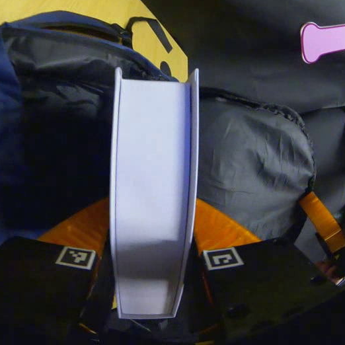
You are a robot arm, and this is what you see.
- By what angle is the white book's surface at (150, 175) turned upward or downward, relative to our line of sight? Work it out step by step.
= Normal (right, down, forward): (0.15, 0.19, -0.97)
Result: 12° down
